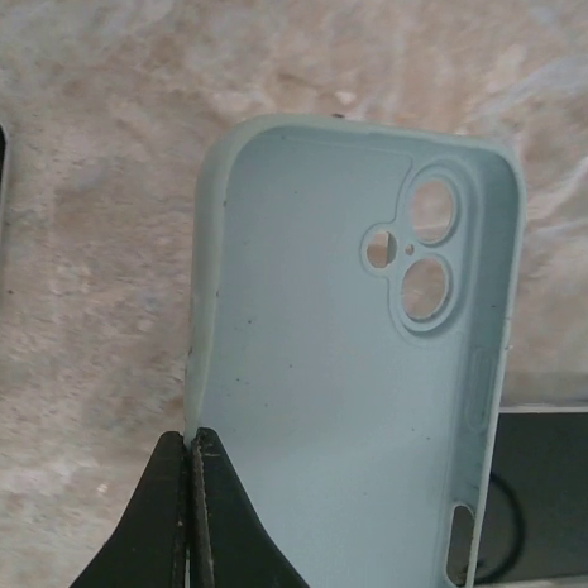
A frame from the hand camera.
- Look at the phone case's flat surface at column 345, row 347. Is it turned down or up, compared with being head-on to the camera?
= Down
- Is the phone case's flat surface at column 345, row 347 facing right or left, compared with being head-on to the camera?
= Right
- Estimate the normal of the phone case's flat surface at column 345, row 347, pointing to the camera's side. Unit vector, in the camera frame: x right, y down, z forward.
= (0.44, 0.09, -0.89)
